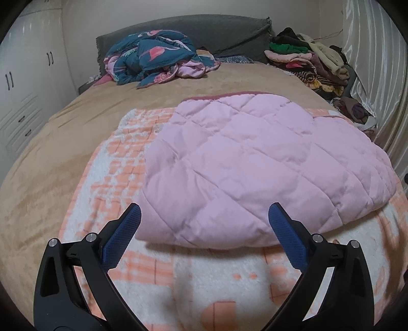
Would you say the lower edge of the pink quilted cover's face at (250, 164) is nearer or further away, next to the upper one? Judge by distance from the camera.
Nearer.
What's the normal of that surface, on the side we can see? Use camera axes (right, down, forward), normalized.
(-0.20, -0.62, -0.76)
